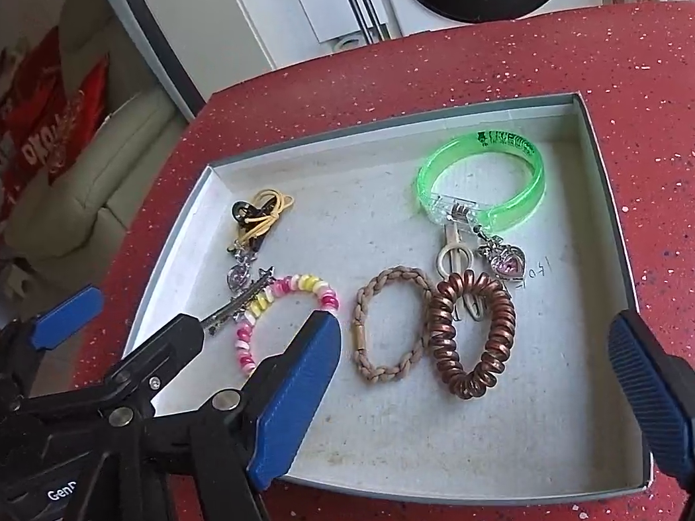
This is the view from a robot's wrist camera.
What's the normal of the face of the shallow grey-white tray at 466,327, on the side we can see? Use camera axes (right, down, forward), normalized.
x=-0.44, y=-0.52, z=-0.73
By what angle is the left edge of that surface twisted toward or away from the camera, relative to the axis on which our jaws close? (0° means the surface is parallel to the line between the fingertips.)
away by 13 deg
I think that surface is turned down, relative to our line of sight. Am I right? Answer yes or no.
no
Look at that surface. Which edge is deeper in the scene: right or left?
left
